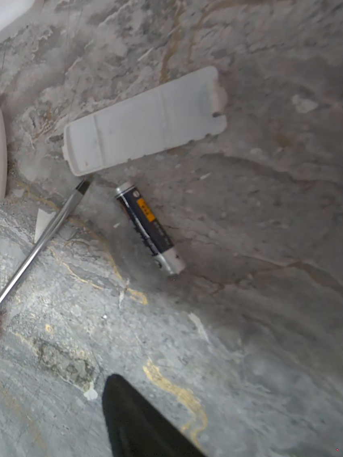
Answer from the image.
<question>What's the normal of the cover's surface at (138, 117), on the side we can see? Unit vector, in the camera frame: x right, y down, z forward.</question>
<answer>x=0.06, y=0.16, z=-0.99</answer>
